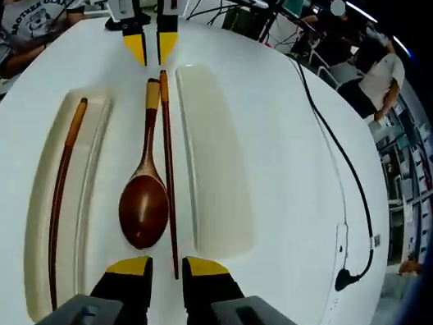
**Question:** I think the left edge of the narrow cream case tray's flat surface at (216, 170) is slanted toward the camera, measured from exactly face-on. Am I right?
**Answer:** Yes.

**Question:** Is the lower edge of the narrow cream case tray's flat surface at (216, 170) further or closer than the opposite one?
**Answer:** Closer.

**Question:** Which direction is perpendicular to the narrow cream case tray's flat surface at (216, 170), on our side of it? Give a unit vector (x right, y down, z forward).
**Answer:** [0.35, -0.40, -0.84]

